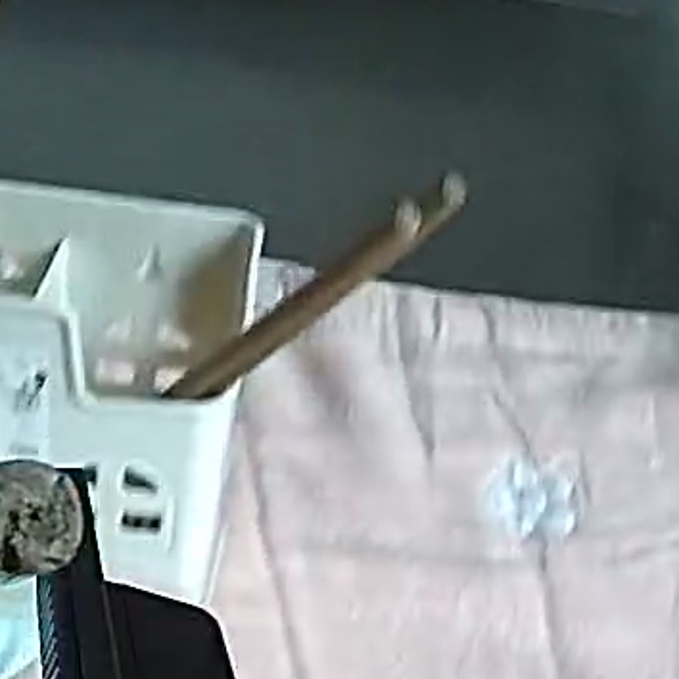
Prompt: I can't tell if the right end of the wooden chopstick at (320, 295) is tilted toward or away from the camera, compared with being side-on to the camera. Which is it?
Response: toward the camera

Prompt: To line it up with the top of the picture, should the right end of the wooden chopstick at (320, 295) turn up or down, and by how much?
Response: turn it 37° down

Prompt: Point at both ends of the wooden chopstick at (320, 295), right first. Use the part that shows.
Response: (465, 183) and (171, 405)

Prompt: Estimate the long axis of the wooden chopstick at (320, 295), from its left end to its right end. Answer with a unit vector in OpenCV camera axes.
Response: (0.54, -0.36, -0.76)

